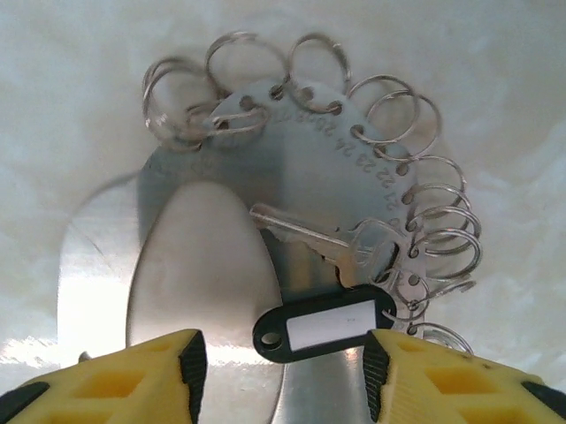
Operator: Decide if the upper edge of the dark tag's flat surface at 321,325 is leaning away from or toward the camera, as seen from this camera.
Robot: toward
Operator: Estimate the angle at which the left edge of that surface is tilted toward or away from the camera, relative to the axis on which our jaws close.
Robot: 9 deg toward
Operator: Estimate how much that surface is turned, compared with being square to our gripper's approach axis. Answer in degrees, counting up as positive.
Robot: 18
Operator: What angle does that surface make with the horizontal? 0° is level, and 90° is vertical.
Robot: 2 deg
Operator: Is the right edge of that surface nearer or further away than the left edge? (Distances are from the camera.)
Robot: further away
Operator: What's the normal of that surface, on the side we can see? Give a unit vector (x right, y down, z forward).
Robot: [0.17, 0.13, -0.98]
